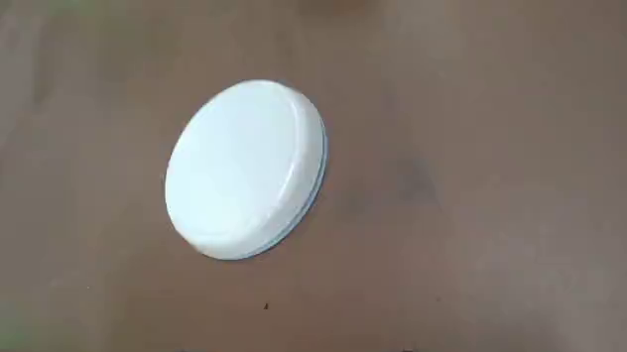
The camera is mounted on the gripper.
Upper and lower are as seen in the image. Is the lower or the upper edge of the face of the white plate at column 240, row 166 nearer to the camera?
lower

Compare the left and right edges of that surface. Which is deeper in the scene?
left

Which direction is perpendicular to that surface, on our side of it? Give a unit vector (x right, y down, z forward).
x=-0.46, y=-0.41, z=-0.79

